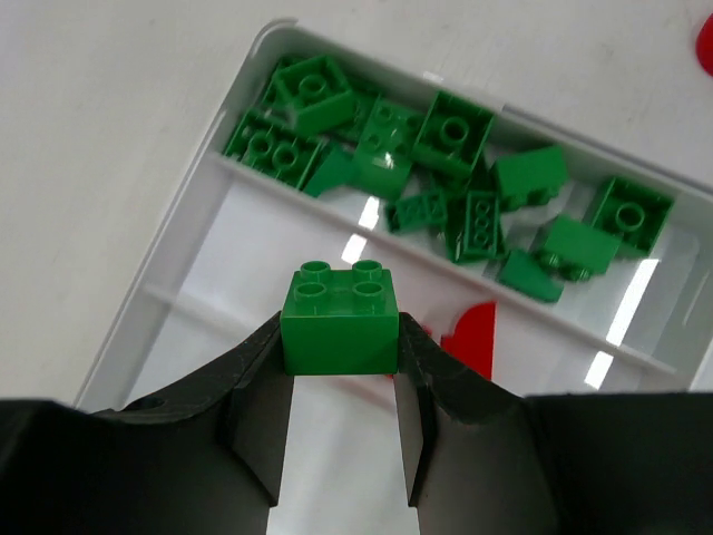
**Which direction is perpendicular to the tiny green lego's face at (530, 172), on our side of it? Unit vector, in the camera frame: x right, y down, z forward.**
x=-0.13, y=-0.08, z=-0.99

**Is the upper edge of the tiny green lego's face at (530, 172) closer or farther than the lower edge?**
Farther.

